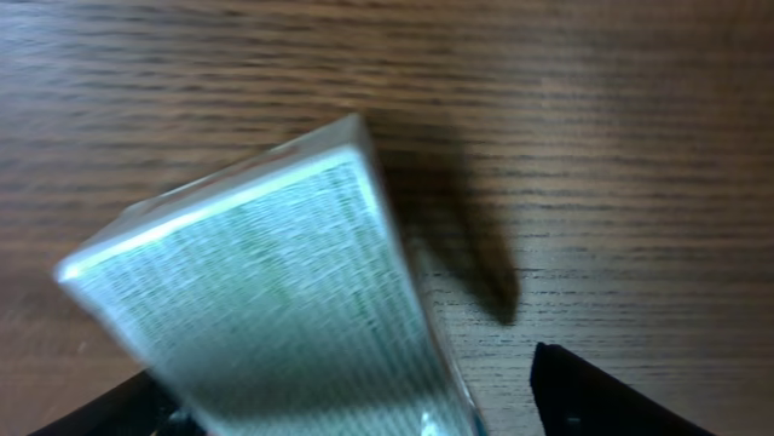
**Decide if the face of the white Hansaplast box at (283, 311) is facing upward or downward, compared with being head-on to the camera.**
Down

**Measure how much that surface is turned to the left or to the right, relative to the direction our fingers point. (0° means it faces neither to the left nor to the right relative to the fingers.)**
Right by 4 degrees

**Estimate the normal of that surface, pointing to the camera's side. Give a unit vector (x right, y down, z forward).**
[0.07, 0.41, -0.91]

